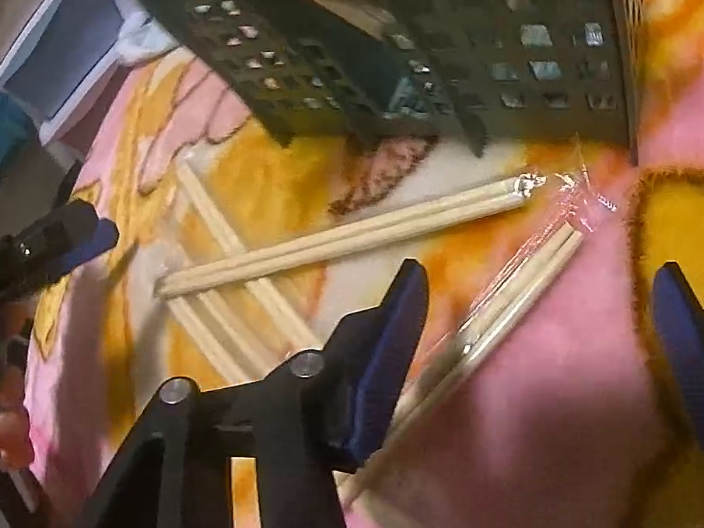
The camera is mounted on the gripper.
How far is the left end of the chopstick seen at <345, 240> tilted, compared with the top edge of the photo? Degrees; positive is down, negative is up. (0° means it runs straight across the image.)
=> 15
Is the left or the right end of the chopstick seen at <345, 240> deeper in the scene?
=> The left end
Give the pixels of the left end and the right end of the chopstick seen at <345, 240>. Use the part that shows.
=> <154, 289> and <540, 186>
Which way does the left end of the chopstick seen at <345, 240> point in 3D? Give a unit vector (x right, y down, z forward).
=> [-0.84, 0.22, 0.49]
